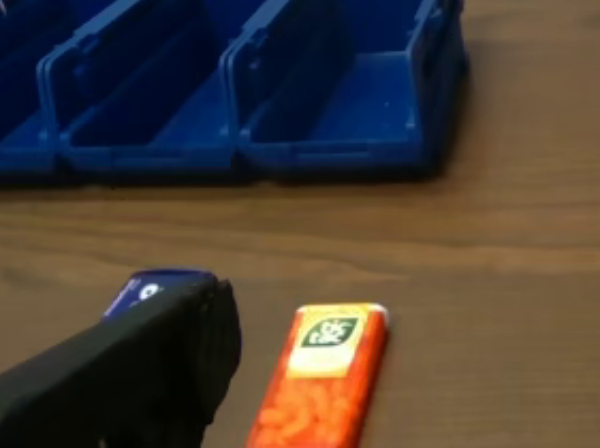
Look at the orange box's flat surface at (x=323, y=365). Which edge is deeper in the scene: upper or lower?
Upper
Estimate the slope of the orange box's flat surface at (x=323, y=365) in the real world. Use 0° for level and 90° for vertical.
3°
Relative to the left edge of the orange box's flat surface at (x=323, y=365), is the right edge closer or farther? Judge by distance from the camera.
Closer
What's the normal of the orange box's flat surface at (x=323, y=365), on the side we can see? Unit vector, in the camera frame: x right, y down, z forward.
[-0.30, -0.72, -0.63]
